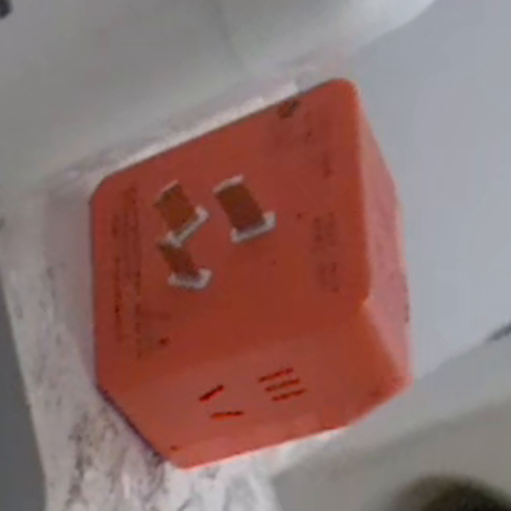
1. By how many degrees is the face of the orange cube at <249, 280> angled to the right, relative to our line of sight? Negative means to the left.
-10
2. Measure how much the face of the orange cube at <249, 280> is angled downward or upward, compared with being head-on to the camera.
16° up
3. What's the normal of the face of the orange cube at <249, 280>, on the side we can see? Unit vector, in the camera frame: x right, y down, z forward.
(-0.17, -0.28, -0.95)
